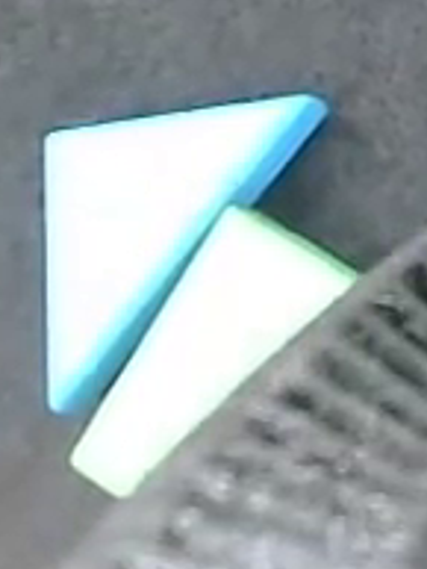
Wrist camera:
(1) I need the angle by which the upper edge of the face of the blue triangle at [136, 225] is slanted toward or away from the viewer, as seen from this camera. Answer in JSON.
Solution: {"direction": "away", "degrees": 5}
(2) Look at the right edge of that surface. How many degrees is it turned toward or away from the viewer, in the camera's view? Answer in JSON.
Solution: {"direction": "toward", "degrees": 26}
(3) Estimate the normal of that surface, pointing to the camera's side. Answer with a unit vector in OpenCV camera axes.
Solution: x=-0.39, y=-0.03, z=-0.92
